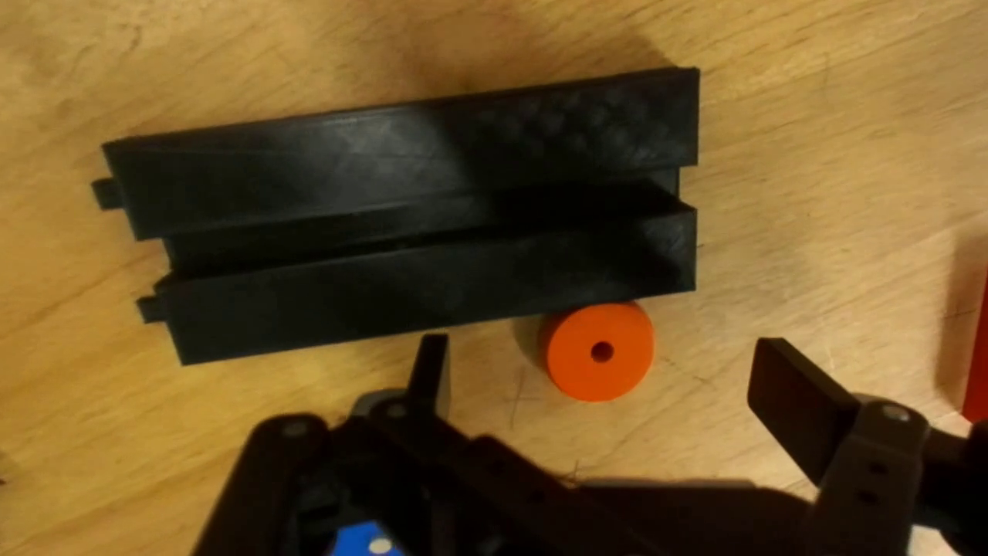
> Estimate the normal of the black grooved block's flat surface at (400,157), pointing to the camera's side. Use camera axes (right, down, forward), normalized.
(0.09, 0.33, -0.94)
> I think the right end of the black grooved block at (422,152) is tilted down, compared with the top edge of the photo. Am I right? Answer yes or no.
No.
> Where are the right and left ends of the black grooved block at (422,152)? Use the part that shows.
(700,109) and (118,199)
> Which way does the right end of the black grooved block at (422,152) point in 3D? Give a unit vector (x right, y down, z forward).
(0.99, -0.16, 0.04)
